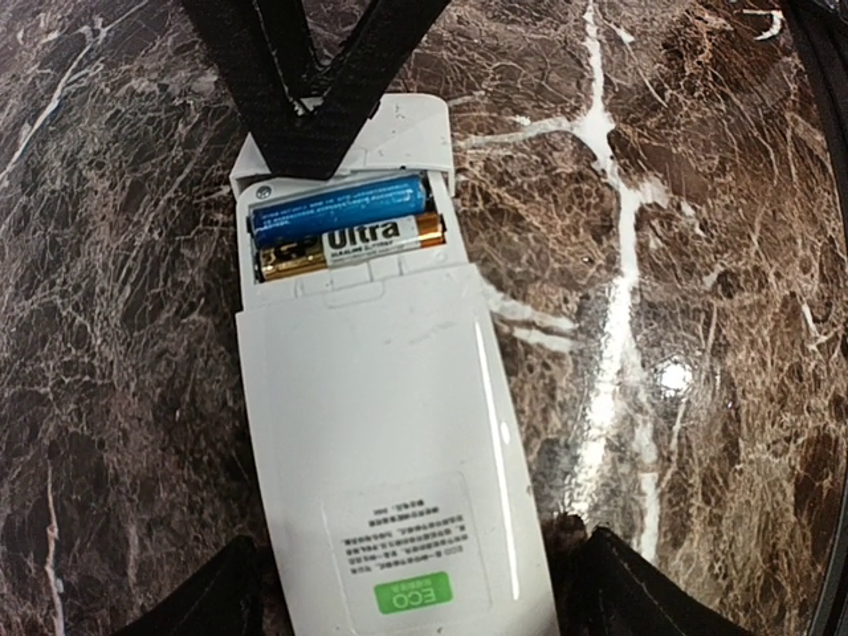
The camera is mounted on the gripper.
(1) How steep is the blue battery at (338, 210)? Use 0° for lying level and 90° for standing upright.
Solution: 1°
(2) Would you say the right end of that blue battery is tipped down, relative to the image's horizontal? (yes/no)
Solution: no
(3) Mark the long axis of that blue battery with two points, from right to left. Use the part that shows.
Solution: (426, 191) and (252, 232)
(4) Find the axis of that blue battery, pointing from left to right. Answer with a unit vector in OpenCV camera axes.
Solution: (0.97, -0.22, 0.05)
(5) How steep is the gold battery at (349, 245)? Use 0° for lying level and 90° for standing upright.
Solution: 0°
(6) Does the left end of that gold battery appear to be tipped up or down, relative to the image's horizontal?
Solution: down
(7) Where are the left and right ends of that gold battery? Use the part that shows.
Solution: (255, 267) and (443, 226)
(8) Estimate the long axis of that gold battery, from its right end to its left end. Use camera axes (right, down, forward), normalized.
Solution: (-0.98, 0.20, -0.05)
